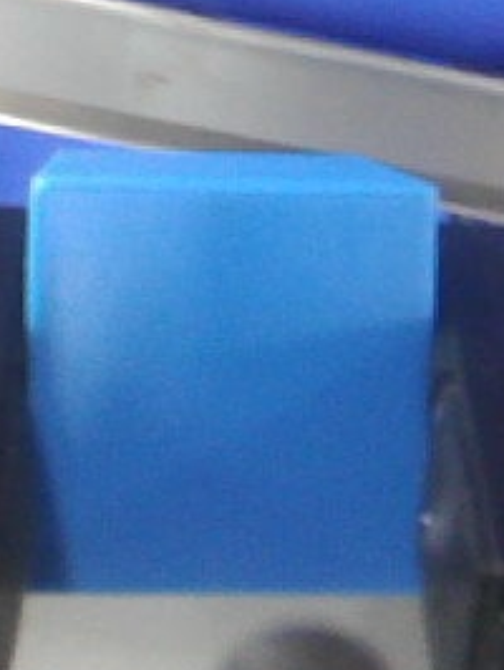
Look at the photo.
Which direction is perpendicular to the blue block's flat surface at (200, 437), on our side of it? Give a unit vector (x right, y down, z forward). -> (0.06, 0.43, -0.90)
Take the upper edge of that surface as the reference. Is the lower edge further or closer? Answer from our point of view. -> Further
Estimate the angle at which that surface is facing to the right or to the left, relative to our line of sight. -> 1° to the right
